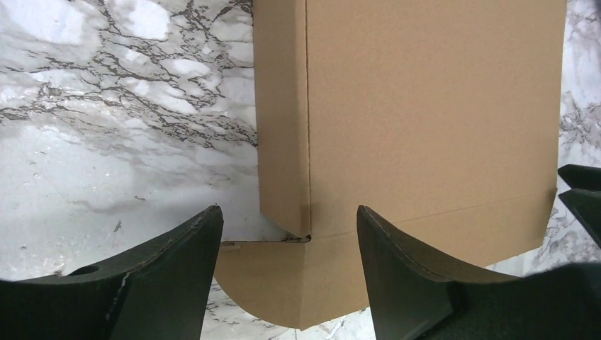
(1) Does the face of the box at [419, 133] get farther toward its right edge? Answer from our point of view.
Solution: Yes
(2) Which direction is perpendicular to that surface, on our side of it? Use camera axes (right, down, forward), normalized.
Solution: [0.45, 0.10, -0.89]
